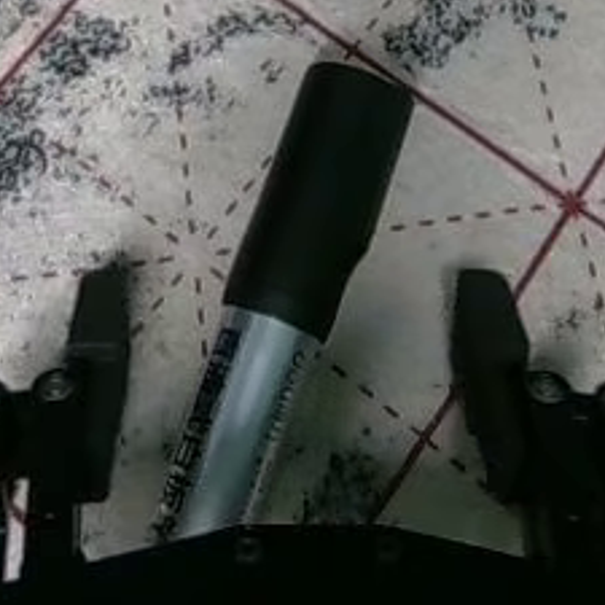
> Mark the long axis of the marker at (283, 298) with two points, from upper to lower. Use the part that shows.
(370, 72) and (186, 549)
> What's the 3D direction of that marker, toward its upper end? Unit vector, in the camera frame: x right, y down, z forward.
[0.37, -0.92, 0.10]
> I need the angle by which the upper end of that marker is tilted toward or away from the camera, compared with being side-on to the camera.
6 degrees away from the camera
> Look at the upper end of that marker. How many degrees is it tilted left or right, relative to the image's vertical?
21 degrees right
